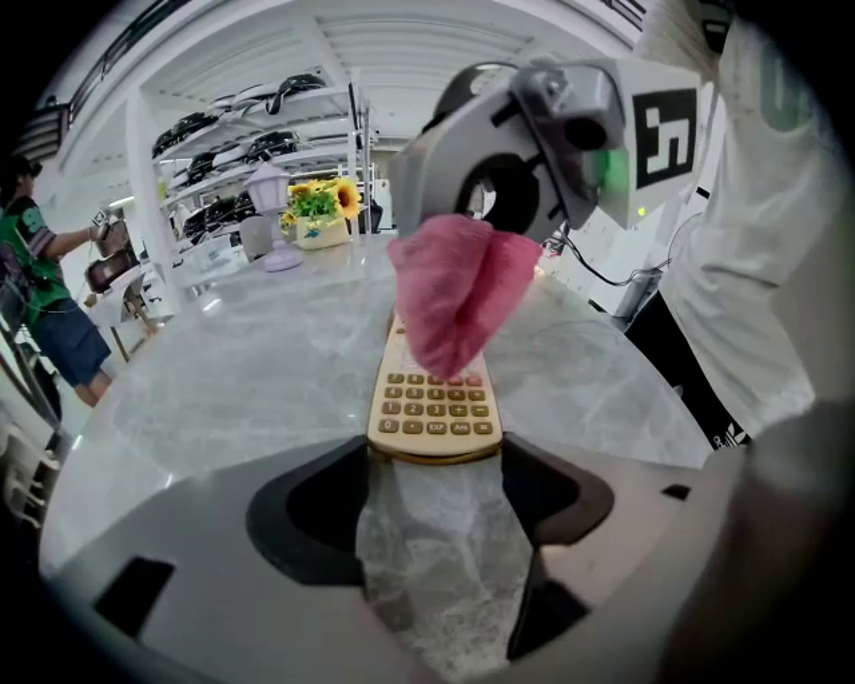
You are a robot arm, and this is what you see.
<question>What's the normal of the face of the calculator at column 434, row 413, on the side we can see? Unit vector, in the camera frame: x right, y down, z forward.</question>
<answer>[0.06, -0.76, -0.64]</answer>
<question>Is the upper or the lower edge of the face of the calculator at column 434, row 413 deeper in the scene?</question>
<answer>the upper edge</answer>
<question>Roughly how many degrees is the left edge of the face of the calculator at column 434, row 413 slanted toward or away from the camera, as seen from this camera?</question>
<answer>toward the camera by 6 deg</answer>
